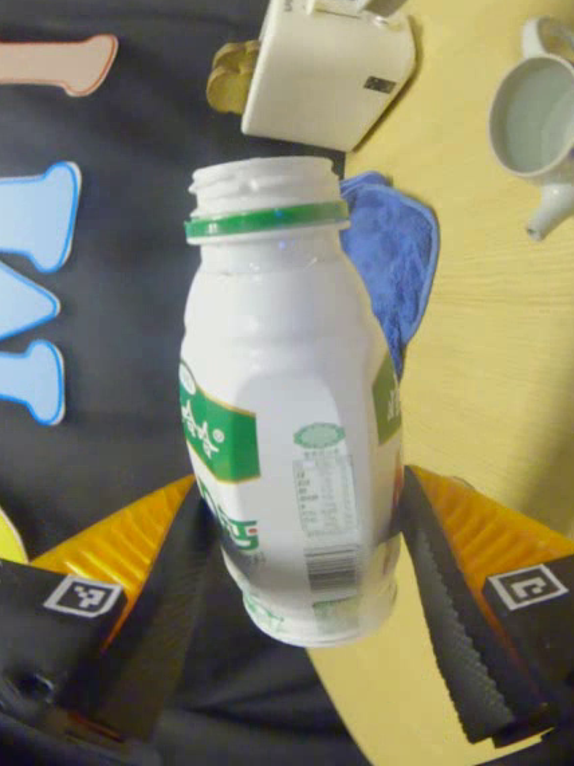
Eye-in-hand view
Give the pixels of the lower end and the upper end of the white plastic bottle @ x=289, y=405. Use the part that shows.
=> x=313, y=646 and x=268, y=158
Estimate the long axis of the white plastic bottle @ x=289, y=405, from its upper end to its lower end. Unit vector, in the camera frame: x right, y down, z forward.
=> [0.07, 0.96, 0.29]
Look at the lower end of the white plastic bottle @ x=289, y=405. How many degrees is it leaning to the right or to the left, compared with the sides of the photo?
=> 5 deg right
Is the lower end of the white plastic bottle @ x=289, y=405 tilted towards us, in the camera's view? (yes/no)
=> No
